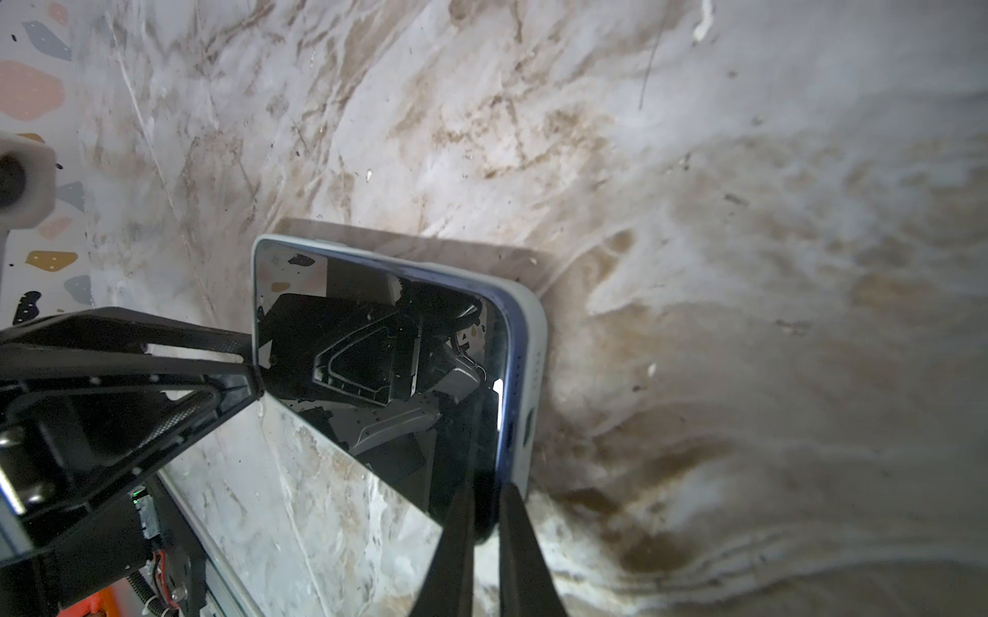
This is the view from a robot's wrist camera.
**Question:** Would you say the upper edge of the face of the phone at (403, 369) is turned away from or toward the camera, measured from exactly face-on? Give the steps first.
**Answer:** Normal (right, down, forward): [-0.56, 0.08, -0.82]
Result: Toward

